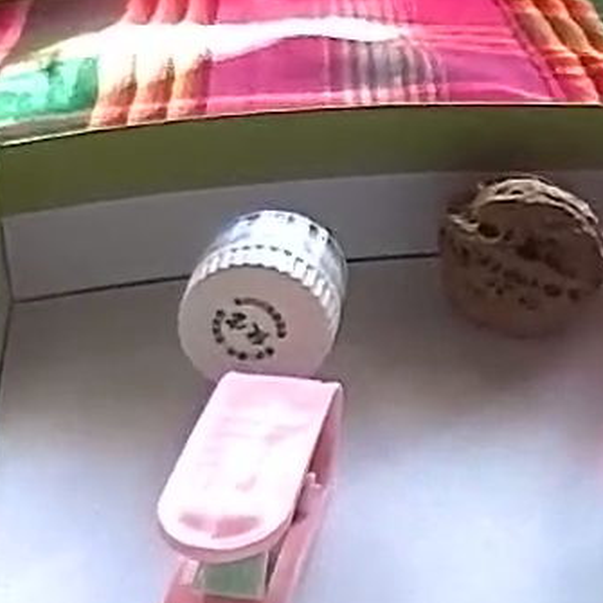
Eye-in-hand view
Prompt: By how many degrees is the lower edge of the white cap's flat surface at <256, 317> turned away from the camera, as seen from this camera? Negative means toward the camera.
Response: 31

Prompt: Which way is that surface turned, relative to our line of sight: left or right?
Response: left

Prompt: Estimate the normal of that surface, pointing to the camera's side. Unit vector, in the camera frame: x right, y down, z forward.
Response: [-0.18, 0.50, -0.85]

